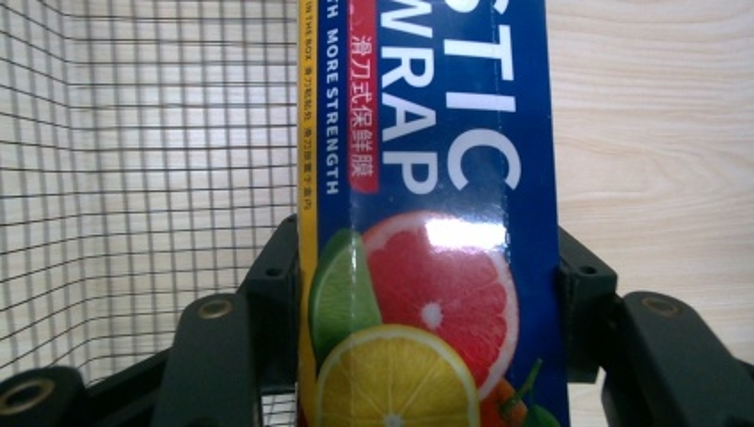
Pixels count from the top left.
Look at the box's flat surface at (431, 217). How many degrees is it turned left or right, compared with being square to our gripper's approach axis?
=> 7 degrees right
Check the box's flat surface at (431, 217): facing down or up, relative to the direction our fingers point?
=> up
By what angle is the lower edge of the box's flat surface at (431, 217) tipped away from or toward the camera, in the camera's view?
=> 6 degrees toward the camera
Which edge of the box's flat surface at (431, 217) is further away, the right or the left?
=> the right edge
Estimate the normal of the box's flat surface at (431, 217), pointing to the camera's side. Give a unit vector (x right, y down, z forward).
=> x=0.11, y=-0.12, z=-0.99
